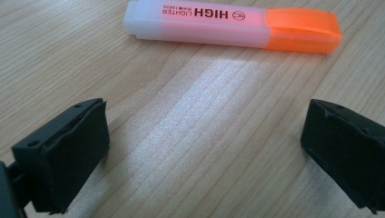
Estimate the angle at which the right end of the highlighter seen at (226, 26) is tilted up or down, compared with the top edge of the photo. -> 3° down
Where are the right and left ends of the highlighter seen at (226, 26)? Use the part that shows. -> (343, 33) and (123, 20)
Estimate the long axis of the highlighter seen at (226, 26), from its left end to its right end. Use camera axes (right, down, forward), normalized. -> x=1.00, y=0.06, z=0.00
